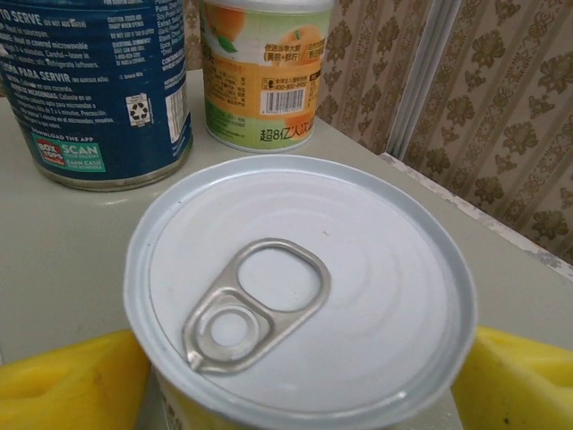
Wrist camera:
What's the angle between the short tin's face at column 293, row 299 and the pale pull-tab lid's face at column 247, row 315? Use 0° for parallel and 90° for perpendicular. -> 3 deg
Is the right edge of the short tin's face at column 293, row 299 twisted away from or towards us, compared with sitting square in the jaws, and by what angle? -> away by 6 deg
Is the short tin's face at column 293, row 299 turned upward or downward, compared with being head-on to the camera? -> up
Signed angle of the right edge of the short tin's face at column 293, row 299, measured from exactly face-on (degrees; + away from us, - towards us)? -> 7
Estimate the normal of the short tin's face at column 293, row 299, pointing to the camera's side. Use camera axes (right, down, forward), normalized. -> x=0.08, y=-0.71, z=-0.70
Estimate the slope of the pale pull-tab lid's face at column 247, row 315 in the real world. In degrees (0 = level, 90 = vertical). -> 2 deg
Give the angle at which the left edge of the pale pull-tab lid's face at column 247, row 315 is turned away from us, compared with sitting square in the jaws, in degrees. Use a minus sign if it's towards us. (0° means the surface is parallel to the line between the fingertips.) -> -9
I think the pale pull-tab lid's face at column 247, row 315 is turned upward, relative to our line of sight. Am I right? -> yes
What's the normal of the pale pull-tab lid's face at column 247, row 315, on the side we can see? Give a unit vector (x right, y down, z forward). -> x=0.13, y=-0.73, z=-0.67
